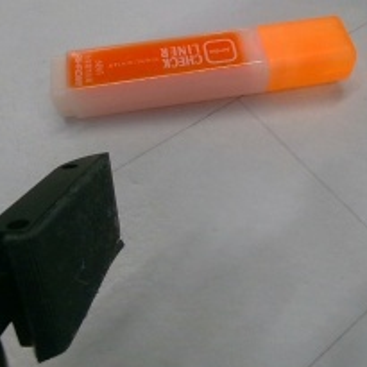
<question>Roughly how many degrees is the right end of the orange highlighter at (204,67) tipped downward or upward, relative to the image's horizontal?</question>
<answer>upward by 8 degrees</answer>
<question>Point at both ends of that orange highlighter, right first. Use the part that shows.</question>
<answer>(355,46) and (50,90)</answer>
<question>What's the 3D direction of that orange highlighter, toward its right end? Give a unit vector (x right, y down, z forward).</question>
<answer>x=0.98, y=-0.18, z=0.00</answer>
